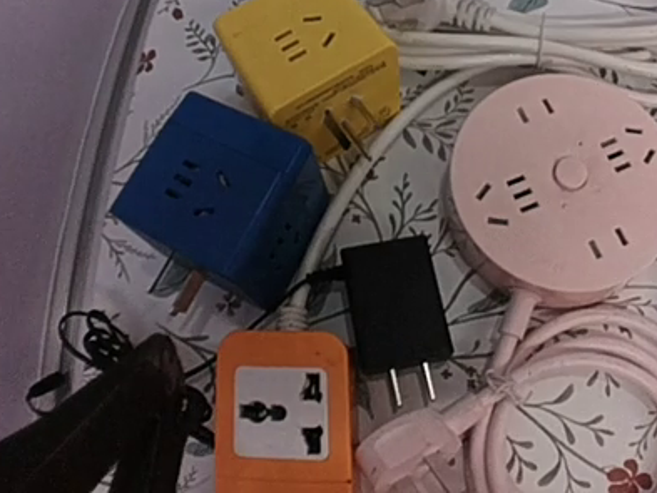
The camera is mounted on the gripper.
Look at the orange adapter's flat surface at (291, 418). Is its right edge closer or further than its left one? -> closer
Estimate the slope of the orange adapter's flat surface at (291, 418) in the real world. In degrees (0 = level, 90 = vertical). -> 0°
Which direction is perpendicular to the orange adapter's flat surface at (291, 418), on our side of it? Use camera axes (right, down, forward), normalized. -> (-0.13, -0.30, -0.94)
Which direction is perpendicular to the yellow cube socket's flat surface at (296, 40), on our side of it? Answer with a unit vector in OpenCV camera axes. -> (-0.14, -0.30, -0.94)
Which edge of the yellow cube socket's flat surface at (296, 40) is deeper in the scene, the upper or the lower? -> upper
